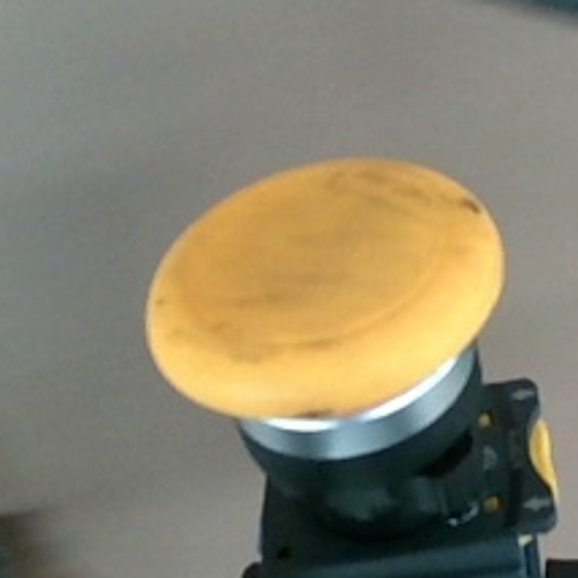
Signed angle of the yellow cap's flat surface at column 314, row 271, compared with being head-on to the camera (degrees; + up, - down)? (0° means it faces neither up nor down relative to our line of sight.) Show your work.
Normal (right, down, forward): [-0.24, -0.69, -0.69]
Result: 46

